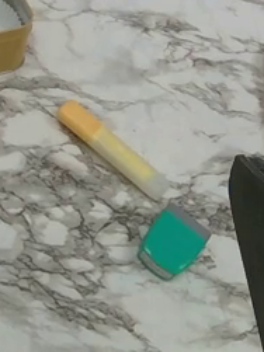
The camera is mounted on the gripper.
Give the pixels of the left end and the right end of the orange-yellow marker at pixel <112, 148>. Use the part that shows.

<62, 104> and <163, 193>

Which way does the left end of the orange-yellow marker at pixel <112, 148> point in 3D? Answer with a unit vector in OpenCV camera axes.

[-0.75, -0.66, 0.06]

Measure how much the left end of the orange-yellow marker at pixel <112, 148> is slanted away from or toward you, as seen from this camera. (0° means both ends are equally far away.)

away by 7 degrees

